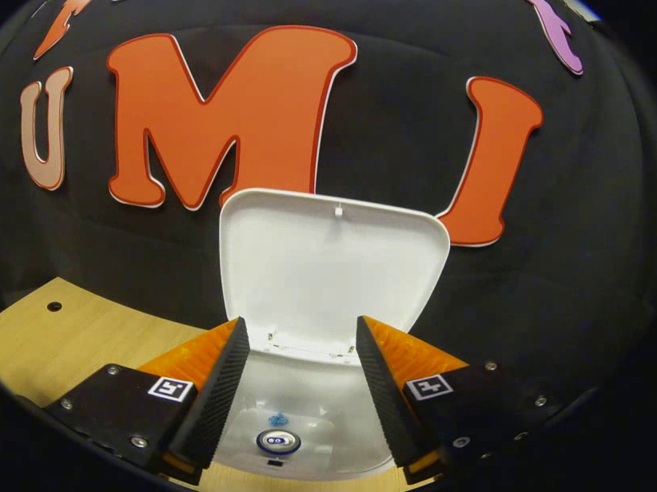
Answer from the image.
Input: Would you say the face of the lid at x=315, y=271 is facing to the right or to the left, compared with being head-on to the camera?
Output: to the left
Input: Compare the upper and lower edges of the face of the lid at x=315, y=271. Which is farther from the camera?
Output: the lower edge
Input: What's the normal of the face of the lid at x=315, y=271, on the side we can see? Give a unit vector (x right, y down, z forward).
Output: x=-0.10, y=0.46, z=-0.88
